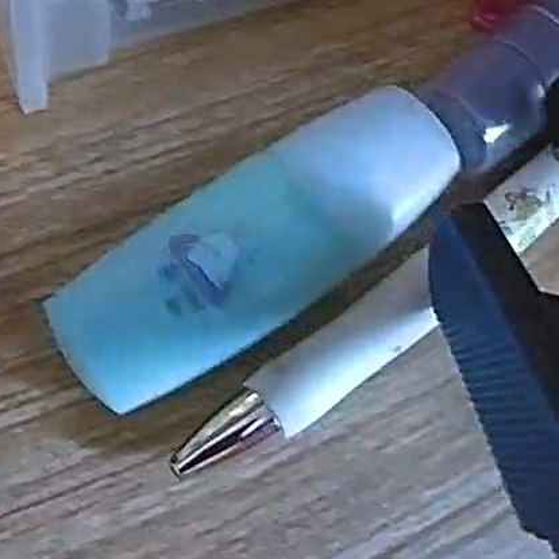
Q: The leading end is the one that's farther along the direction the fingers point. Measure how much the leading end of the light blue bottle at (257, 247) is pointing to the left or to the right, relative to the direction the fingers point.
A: 57° right
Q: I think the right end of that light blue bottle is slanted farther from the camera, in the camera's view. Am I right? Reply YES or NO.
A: YES
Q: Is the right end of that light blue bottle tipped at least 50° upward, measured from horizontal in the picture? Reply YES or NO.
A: NO
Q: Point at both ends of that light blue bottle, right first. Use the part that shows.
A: (437, 118) and (71, 366)
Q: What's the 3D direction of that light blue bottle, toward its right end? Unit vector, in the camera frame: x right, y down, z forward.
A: (0.76, -0.55, 0.34)
